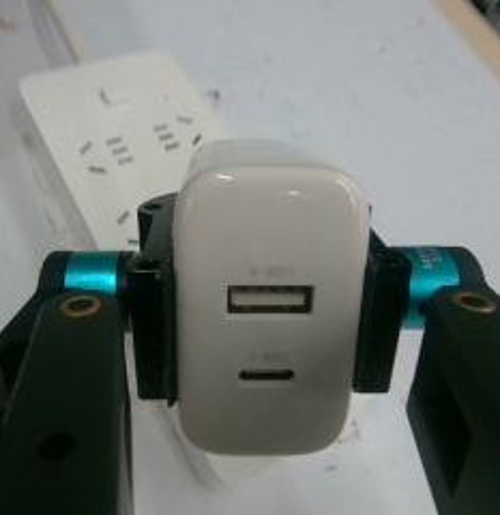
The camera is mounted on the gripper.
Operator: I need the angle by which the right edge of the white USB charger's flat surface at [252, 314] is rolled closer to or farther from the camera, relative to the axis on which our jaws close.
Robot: Closer to the camera by 1 deg.
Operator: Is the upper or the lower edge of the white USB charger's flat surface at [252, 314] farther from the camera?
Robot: The lower edge.
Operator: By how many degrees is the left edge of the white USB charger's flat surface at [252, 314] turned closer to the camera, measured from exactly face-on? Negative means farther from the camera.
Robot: 5
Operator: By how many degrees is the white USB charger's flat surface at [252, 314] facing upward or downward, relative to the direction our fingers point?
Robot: Upward by 1 deg.
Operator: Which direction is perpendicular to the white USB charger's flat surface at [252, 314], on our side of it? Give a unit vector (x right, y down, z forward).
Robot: [0.07, 0.30, -0.95]
